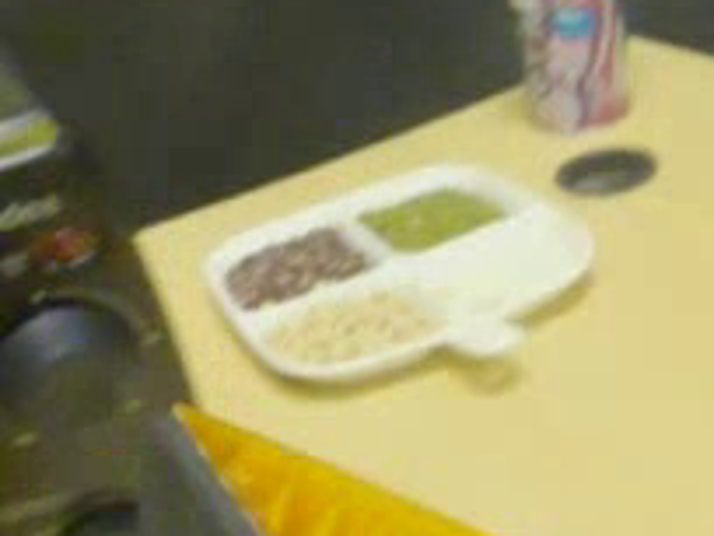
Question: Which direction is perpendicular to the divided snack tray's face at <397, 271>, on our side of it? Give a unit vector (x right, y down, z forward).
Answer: (-0.18, -0.85, -0.49)

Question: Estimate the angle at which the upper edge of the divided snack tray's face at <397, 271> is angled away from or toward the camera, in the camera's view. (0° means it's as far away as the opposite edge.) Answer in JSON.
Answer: {"direction": "away", "degrees": 60}

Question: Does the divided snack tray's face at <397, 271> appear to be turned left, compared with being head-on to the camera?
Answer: Yep.

